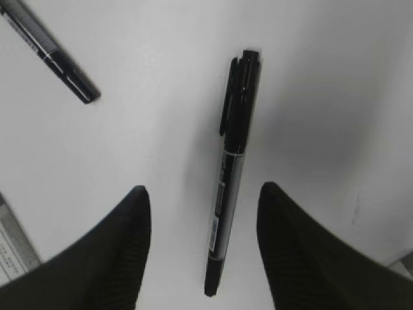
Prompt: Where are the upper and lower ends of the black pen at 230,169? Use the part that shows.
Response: 247,50 and 212,296

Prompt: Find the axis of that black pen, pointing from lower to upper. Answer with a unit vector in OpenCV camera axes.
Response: (0.10, -0.92, -0.37)

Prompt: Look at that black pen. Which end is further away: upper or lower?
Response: Lower.

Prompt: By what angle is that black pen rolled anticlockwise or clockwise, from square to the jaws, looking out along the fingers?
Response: 6° clockwise.

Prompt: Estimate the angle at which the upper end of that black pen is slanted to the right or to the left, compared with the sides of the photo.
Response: 8° right.

